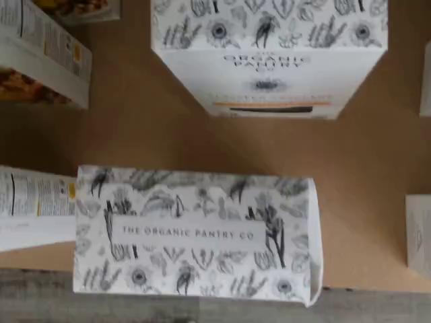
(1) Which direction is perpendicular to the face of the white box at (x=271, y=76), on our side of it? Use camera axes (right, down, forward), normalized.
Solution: (-0.04, 0.99, -0.10)
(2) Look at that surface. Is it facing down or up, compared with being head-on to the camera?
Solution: Down.
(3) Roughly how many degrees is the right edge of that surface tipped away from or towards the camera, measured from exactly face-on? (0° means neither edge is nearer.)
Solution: 3 degrees towards the camera.
